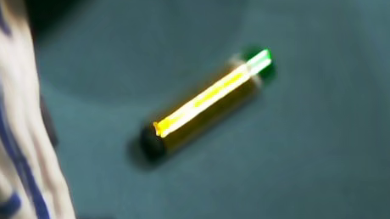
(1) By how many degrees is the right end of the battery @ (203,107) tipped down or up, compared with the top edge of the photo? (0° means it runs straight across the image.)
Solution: up by 36 deg
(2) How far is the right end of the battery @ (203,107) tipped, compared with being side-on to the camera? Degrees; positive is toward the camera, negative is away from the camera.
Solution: -28
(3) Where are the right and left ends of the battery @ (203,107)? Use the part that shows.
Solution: (273,55) and (142,151)
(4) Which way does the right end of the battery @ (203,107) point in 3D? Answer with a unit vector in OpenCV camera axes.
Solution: [0.71, -0.54, 0.46]
